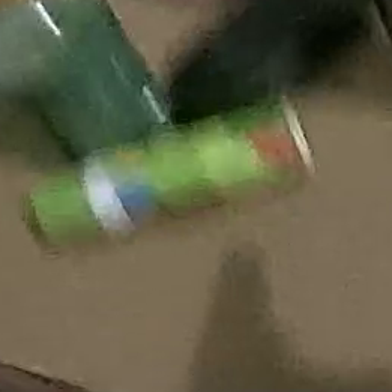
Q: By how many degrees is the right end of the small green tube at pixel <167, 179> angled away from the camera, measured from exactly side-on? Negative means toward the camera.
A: -9
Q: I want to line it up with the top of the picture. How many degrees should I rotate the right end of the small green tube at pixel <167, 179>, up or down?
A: turn it down by 19 degrees
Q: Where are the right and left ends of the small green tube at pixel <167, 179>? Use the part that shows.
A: <305, 130> and <28, 224>
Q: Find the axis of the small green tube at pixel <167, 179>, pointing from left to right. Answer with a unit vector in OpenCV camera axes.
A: (0.94, -0.32, -0.14)
